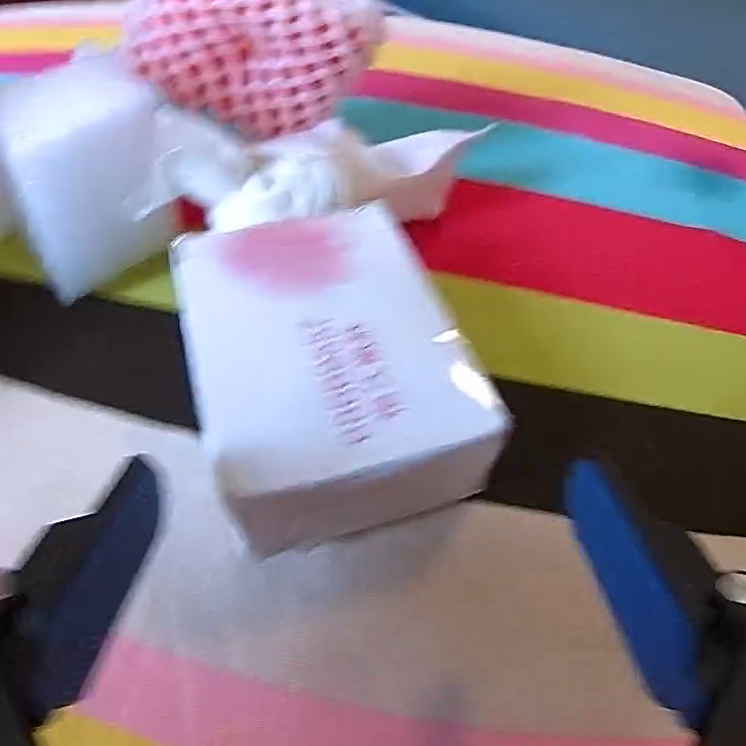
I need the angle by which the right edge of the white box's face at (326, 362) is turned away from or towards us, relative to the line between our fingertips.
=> 2° away
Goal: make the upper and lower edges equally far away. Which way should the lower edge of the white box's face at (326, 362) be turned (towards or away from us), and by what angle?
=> turn it 37° away from us
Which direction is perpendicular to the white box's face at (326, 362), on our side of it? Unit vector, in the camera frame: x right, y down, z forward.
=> (0.05, -0.58, -0.81)
